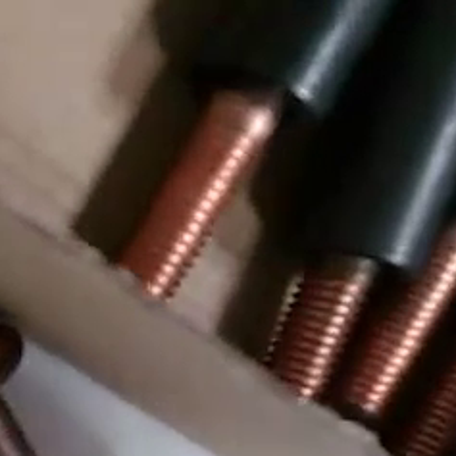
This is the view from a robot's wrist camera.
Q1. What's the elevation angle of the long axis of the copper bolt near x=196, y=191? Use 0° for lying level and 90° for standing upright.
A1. 5°

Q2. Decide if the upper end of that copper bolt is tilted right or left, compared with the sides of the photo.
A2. Right

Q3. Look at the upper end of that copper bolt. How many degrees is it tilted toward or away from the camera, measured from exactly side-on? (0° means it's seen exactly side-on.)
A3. Away by 20°

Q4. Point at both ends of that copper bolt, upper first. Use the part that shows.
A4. x=262, y=86 and x=137, y=287

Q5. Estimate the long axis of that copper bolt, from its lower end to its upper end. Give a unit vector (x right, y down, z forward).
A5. (0.48, -0.82, 0.32)

